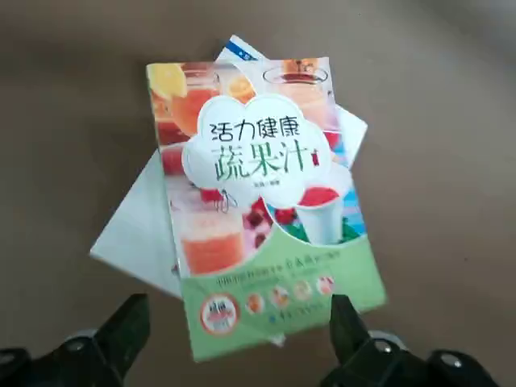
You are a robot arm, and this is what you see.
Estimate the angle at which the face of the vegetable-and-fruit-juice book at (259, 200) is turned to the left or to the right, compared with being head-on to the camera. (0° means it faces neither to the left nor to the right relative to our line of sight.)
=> Right by 16 deg
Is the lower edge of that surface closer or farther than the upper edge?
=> Closer
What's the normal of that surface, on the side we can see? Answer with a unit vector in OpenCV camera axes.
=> (0.27, -0.25, -0.93)
